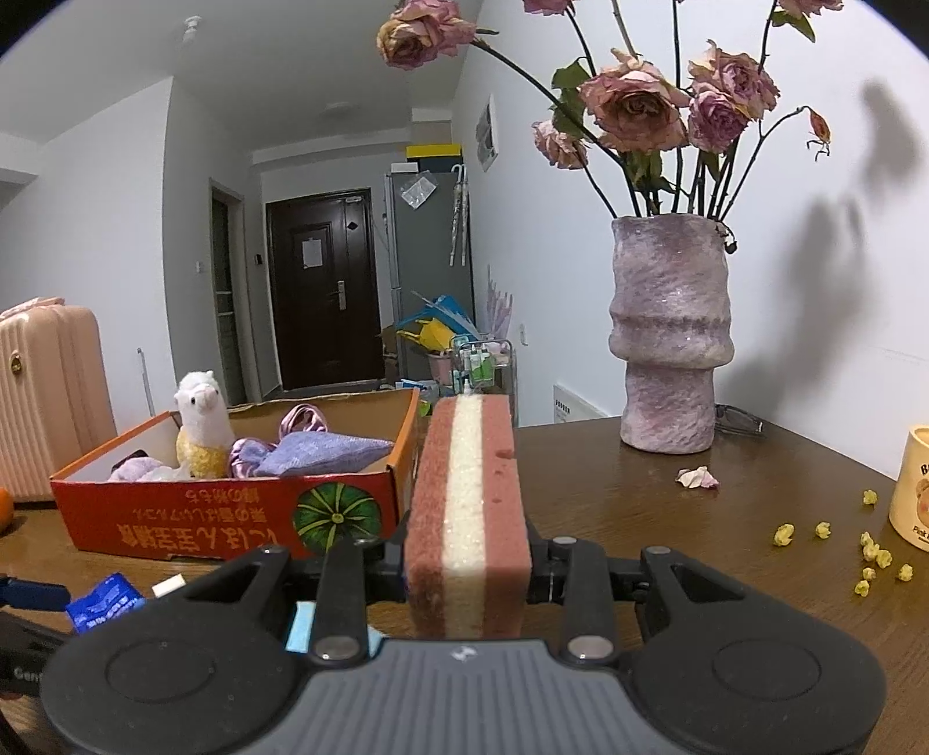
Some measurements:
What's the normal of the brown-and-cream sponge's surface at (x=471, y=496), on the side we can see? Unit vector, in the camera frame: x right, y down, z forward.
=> (-0.02, -0.93, -0.37)
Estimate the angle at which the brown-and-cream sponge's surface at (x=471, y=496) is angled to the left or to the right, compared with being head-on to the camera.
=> Left by 1 deg
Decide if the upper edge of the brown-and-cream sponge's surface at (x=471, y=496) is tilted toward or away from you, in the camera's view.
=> Away
